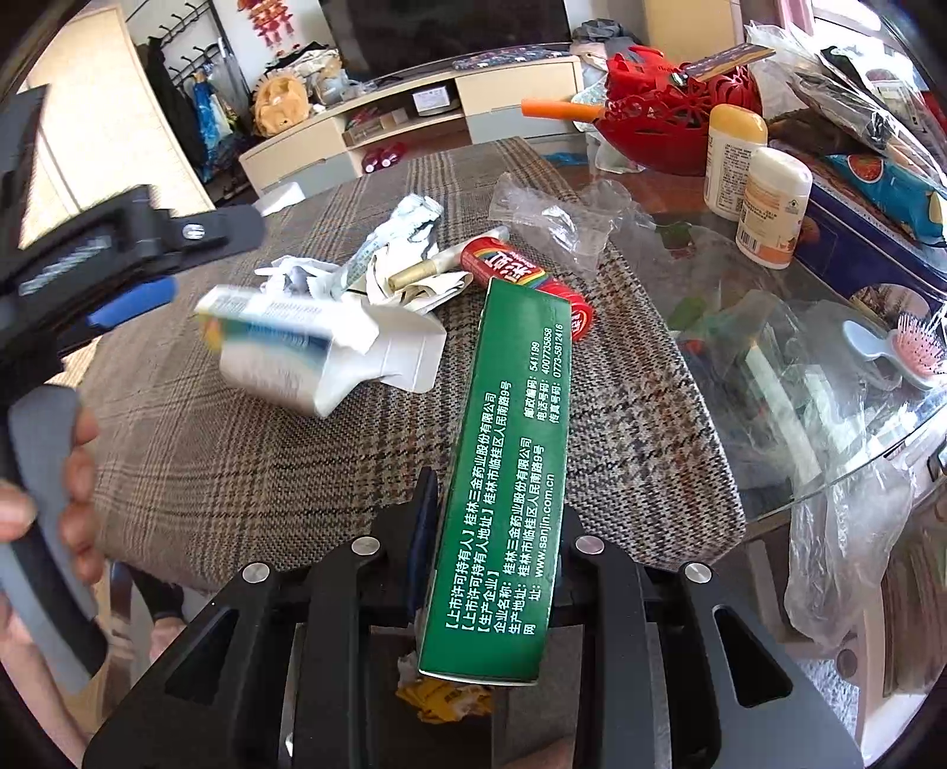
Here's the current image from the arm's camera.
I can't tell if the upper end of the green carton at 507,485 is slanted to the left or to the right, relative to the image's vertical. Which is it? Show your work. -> Ends: upper 532,283; lower 472,683
Result: to the right
